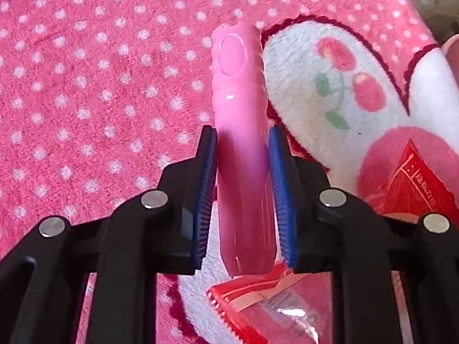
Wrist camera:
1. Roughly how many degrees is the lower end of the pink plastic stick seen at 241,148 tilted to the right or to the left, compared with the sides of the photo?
3 degrees right
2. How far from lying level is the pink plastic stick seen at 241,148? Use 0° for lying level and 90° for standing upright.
9 degrees
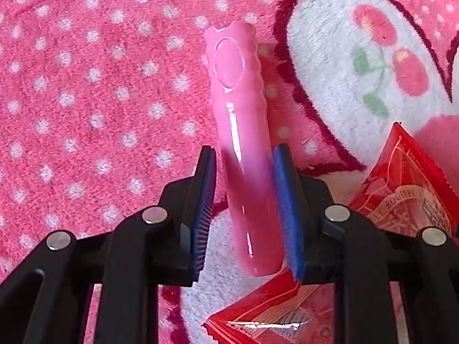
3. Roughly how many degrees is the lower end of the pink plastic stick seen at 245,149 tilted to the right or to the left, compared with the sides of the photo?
7 degrees right
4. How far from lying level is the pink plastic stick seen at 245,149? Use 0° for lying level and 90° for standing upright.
3 degrees
